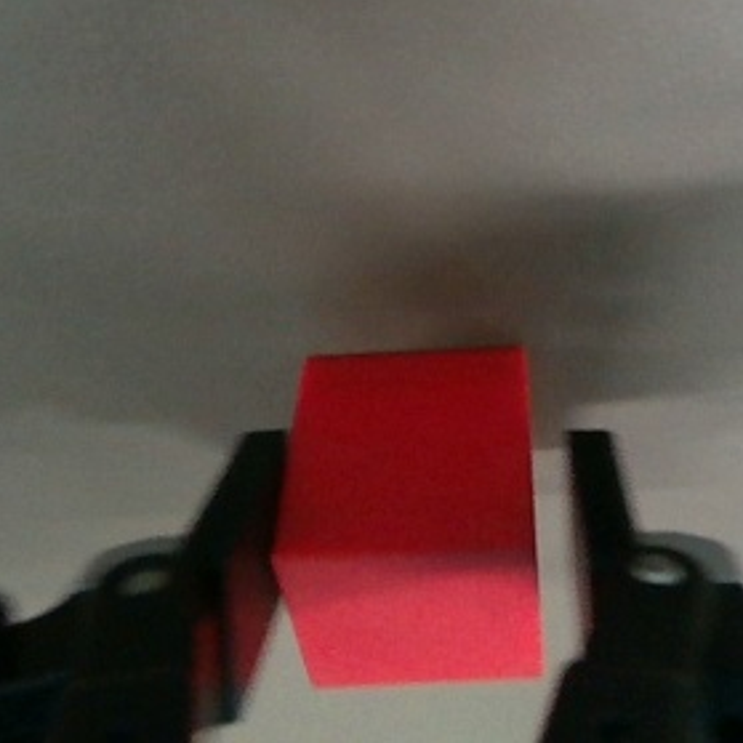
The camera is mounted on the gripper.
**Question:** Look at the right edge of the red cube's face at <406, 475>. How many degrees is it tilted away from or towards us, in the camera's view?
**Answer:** Towards by 7°

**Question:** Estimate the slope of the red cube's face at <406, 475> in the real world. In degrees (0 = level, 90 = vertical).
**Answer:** 86°

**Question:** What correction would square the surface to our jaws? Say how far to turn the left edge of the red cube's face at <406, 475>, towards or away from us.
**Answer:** Turn it towards us by 2°

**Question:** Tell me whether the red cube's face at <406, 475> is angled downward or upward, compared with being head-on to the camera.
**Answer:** Up

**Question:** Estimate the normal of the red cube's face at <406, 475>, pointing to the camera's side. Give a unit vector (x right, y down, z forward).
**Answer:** x=-0.12, y=-0.60, z=-0.79

